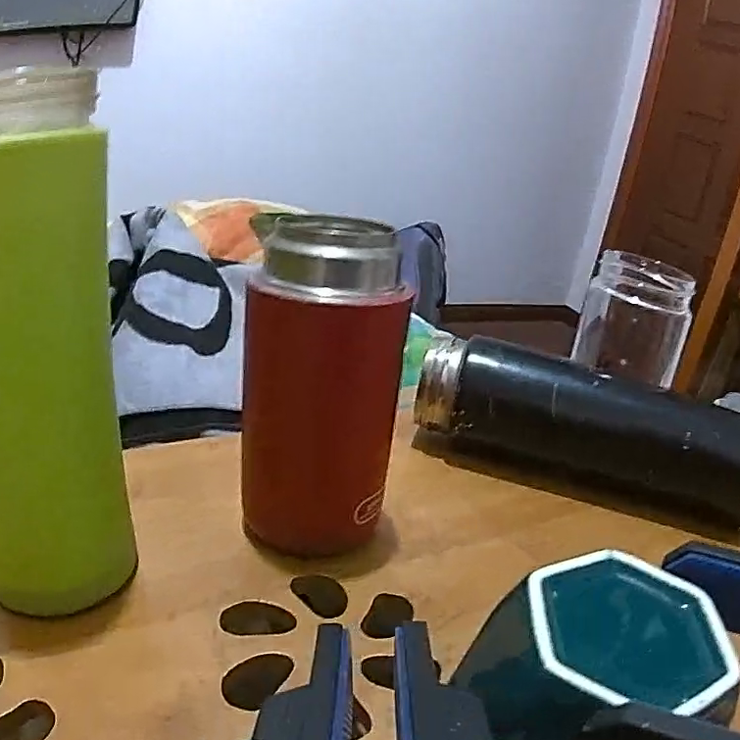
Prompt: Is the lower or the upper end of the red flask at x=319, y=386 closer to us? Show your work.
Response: Ends: lower x=317, y=557; upper x=324, y=214
Axis, upper to lower (right, down, forward): x=-0.05, y=0.94, z=0.33
Result: the upper end

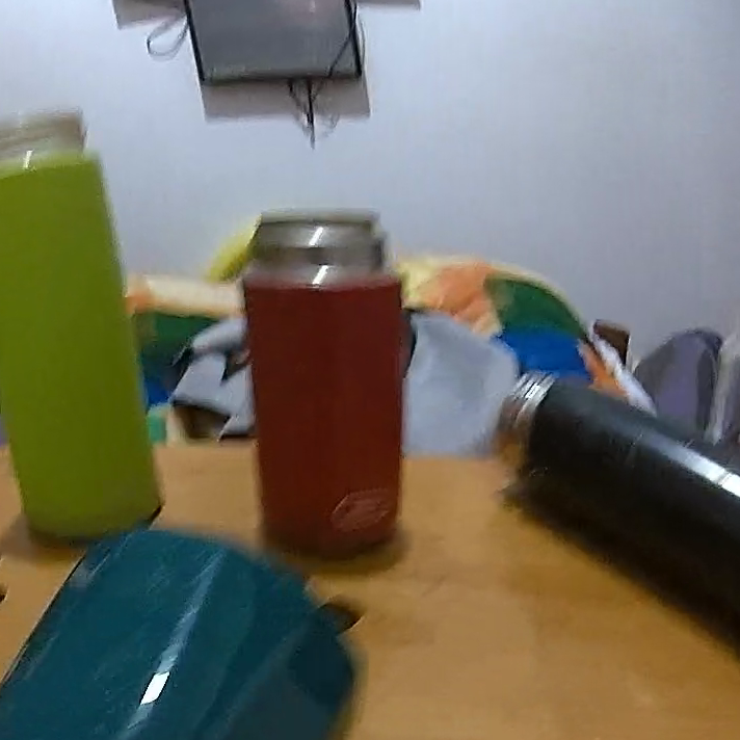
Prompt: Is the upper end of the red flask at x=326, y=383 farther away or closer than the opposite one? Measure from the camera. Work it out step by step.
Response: Ends: upper x=315, y=213; lower x=326, y=556
Axis, lower to upper (right, down, forward): x=0.02, y=-0.98, z=-0.21
Result: closer

